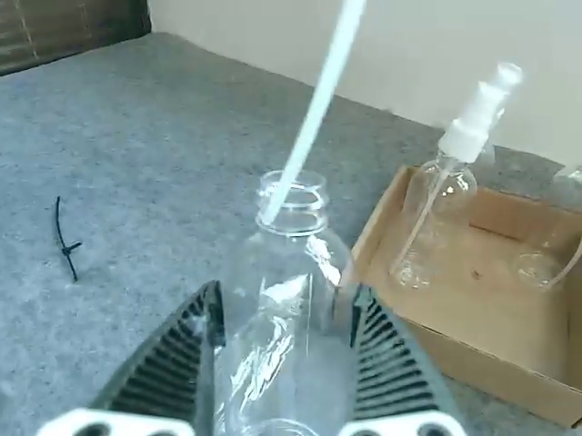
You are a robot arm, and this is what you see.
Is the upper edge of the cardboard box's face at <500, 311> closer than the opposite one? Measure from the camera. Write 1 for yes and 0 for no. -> 0
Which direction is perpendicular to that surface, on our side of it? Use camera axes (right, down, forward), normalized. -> [0.00, -0.75, -0.66]
